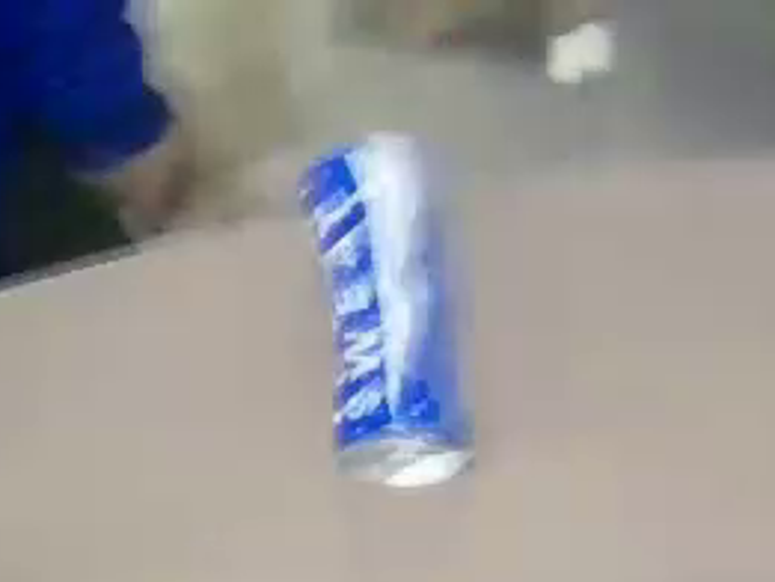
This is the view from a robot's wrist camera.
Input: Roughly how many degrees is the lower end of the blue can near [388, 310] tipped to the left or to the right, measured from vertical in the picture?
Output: 8° to the right
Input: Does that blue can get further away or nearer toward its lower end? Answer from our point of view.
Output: nearer
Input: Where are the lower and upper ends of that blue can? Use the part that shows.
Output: [406, 485] and [358, 136]
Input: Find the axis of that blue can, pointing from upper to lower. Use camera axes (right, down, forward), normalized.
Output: (0.10, 0.92, -0.38)
